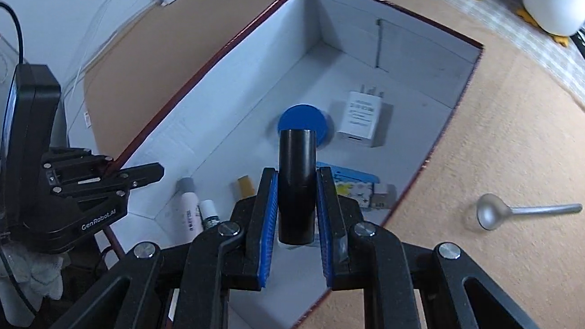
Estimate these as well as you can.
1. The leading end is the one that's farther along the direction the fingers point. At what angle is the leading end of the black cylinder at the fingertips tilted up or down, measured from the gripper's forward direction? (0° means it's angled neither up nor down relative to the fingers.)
Up by 66°.
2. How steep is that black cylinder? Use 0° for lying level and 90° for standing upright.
21°.
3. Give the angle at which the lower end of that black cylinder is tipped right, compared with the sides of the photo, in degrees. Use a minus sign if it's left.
0
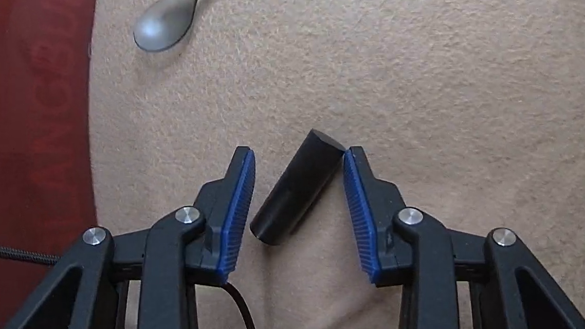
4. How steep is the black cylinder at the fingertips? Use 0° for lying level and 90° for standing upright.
1°.
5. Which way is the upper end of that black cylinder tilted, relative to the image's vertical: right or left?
Right.
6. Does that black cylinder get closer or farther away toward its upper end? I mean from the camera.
Closer.
